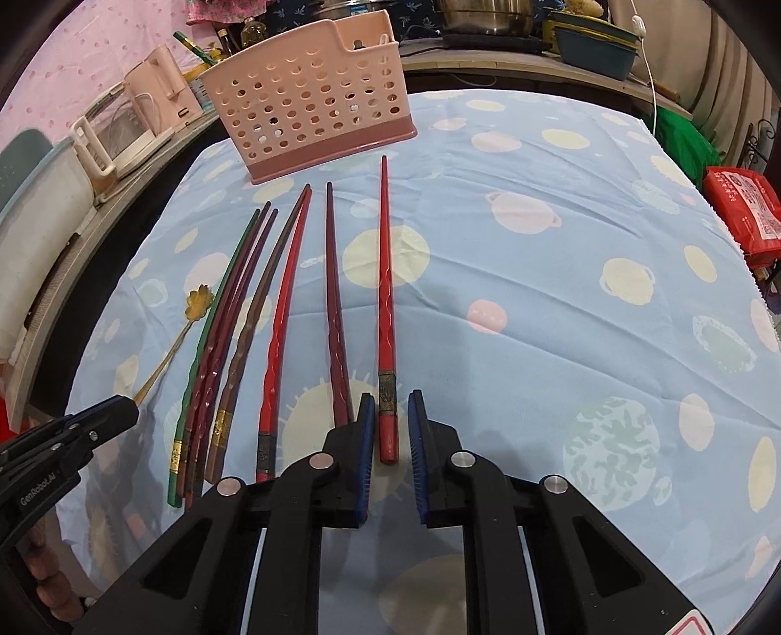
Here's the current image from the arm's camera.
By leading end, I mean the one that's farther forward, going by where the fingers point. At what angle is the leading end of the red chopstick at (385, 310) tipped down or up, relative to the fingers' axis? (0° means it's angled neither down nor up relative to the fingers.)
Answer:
up by 44 degrees
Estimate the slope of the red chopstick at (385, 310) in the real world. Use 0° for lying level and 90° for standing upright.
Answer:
0 degrees
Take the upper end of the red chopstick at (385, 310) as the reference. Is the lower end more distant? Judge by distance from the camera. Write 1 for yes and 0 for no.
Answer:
0
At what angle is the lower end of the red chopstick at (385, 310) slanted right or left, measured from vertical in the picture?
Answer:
right by 1 degree
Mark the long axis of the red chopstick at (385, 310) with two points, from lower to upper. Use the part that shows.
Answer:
(389, 465) and (383, 156)
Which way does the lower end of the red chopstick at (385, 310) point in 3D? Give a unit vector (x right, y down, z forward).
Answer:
[0.02, 0.83, -0.55]
